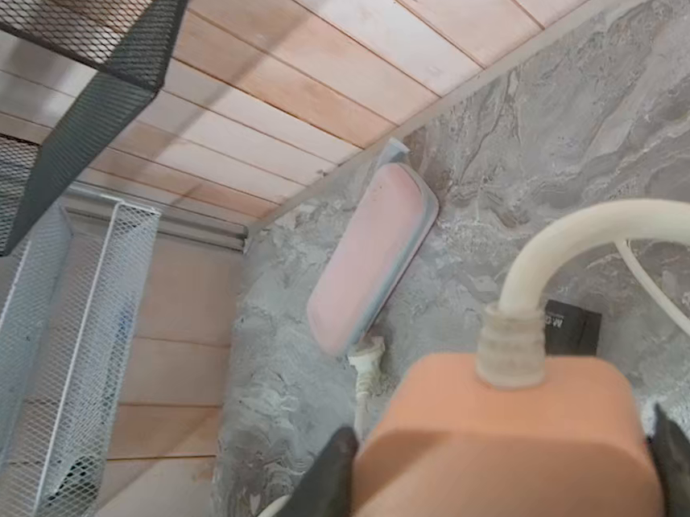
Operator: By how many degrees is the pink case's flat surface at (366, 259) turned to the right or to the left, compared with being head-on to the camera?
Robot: 46 degrees left
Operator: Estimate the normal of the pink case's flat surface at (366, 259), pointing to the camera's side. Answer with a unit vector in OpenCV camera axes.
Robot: (-0.74, -0.09, -0.67)
